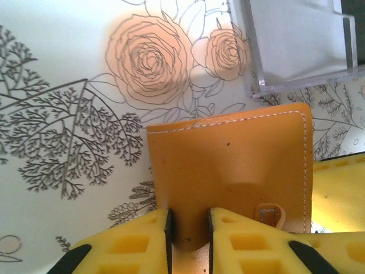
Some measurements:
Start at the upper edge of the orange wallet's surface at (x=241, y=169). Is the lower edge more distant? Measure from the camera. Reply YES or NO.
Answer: YES
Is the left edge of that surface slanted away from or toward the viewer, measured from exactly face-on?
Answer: Toward
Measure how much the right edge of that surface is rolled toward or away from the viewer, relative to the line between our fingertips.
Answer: 11° away
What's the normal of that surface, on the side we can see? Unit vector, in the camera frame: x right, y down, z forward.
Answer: [0.17, 0.19, -0.97]
